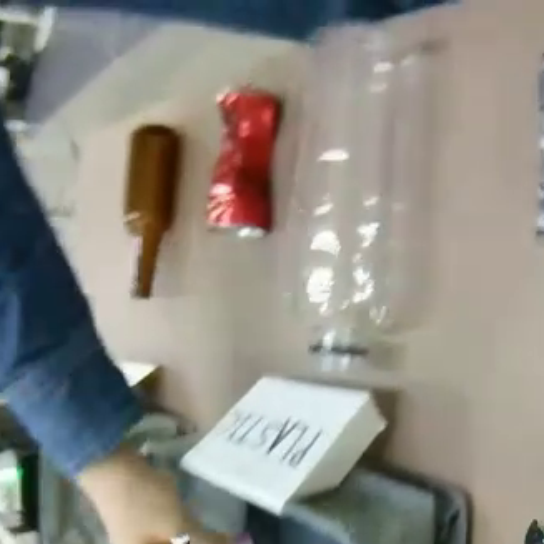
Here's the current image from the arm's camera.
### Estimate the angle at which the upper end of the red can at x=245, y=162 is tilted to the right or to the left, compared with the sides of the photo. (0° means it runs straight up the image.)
6° to the right

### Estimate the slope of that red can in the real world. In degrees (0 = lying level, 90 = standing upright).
2°

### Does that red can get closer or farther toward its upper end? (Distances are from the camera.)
farther

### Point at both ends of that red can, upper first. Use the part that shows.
x=253, y=88 and x=238, y=235

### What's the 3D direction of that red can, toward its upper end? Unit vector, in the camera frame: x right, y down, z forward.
(0.07, -0.99, 0.11)

